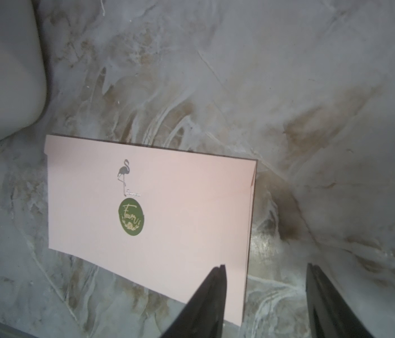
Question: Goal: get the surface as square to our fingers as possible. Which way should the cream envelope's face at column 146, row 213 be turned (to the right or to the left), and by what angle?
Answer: Turn it to the right by 19 deg.

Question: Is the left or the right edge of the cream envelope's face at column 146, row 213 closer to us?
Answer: The right edge.

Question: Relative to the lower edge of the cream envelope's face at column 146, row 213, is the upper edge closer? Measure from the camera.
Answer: Yes.

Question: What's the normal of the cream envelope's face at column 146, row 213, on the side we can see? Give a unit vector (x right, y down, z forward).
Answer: [-0.62, 0.07, -0.78]

